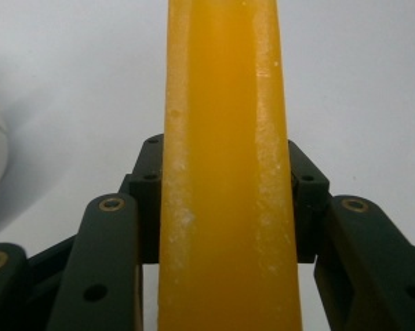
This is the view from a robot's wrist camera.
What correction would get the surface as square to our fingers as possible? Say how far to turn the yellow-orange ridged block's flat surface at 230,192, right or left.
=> Turn it right by 1°
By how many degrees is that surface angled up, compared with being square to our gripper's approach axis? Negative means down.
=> 31
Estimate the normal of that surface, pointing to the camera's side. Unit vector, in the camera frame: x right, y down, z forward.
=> [0.01, -0.23, -0.97]
